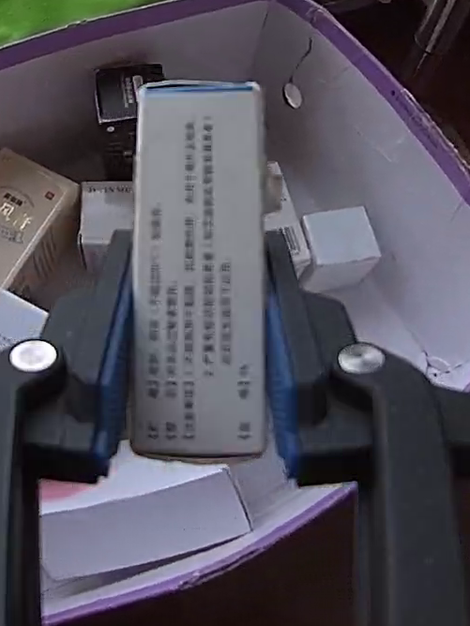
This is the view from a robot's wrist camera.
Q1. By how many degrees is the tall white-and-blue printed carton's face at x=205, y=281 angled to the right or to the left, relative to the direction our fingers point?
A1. Left by 4°

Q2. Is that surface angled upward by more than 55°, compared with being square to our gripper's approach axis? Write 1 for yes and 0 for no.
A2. 0

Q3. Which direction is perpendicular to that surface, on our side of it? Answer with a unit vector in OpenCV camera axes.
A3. (0.01, -0.08, -1.00)

